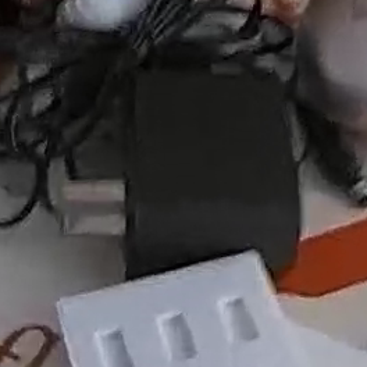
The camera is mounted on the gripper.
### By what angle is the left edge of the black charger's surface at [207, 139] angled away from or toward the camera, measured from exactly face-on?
6 deg toward

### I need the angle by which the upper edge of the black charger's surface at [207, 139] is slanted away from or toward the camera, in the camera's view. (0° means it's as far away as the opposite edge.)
42 deg away

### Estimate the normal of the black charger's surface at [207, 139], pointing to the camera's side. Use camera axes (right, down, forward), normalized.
x=0.06, y=-0.62, z=-0.78

